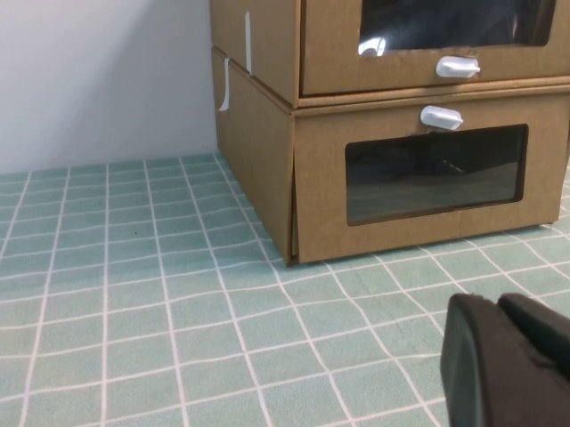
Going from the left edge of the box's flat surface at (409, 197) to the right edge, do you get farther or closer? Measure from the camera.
farther
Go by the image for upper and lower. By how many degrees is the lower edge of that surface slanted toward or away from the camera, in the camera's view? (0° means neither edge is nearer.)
away by 21 degrees
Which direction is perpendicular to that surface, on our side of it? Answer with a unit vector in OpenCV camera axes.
(0.31, 0.33, -0.89)
